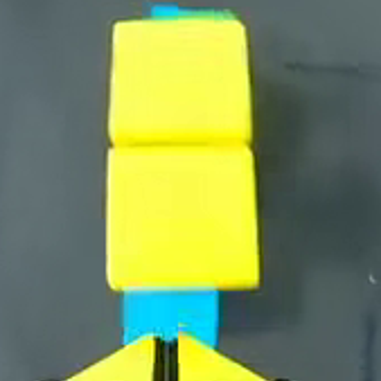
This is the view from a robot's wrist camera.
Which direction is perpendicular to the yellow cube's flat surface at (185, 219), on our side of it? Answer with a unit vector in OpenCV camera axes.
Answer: (-0.01, -0.22, -0.98)
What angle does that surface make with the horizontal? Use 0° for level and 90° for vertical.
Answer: 0°
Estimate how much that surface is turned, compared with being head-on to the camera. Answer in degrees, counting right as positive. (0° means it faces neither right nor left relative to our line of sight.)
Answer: -1
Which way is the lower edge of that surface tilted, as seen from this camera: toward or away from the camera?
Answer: Toward
